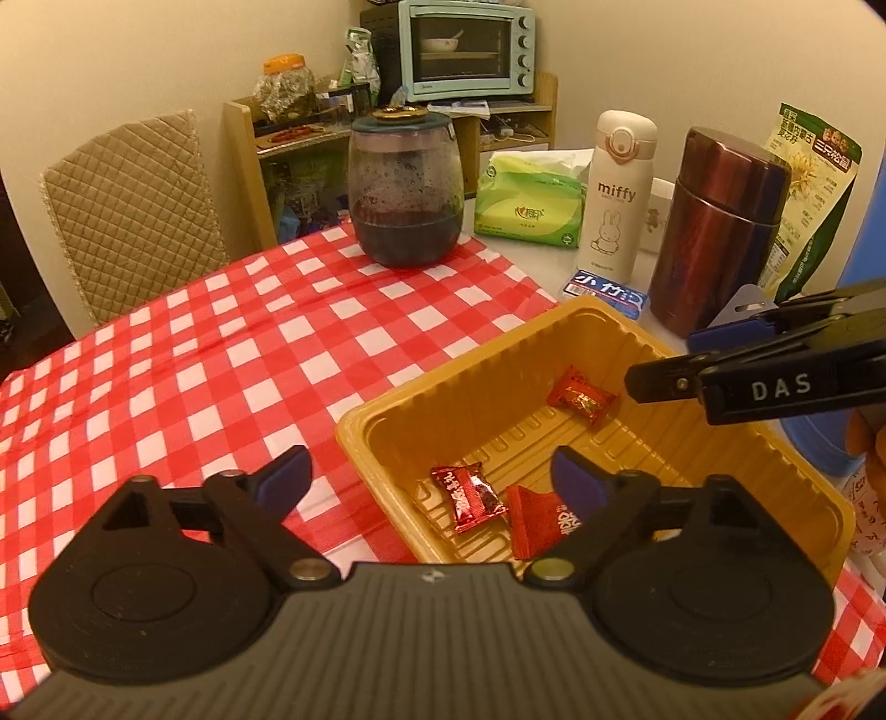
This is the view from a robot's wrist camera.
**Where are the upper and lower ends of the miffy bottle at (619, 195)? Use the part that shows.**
(631, 112) and (601, 278)

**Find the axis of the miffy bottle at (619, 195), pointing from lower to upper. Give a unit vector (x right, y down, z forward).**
[-0.02, -0.71, -0.70]

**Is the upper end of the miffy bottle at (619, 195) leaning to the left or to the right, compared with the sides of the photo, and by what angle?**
Right by 10 degrees

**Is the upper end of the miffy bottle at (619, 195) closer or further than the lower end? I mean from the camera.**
Closer

